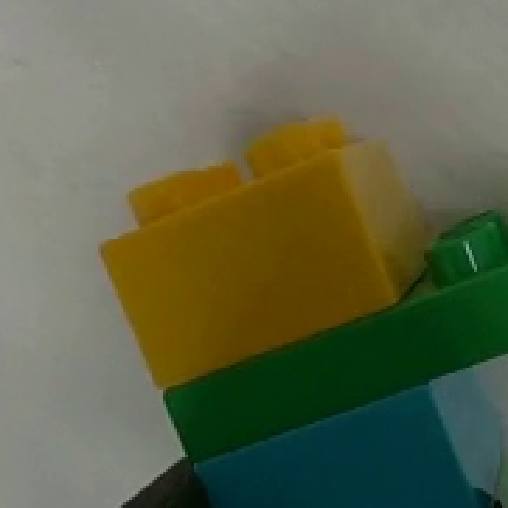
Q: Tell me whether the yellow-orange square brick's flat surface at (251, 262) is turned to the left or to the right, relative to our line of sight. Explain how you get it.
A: Normal (right, down, forward): (-0.25, 0.08, -0.97)
Result: To the left
